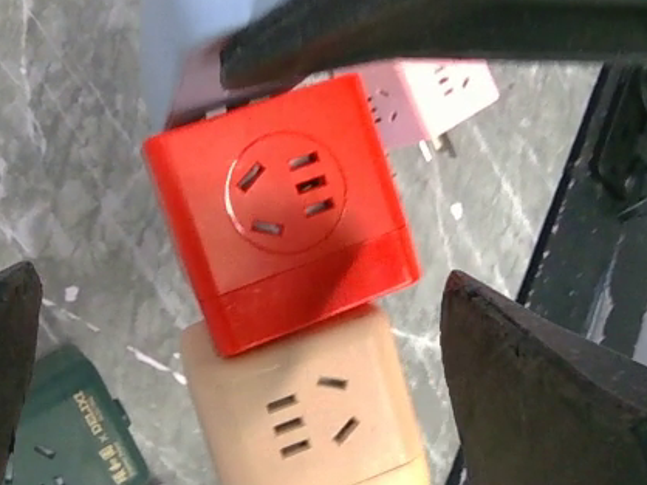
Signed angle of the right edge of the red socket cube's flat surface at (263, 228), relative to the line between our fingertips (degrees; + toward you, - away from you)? -10
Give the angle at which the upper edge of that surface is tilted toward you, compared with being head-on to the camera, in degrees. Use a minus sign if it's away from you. 8
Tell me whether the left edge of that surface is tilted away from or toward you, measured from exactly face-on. toward me
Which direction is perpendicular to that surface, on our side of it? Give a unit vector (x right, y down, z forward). x=0.24, y=0.15, z=-0.96
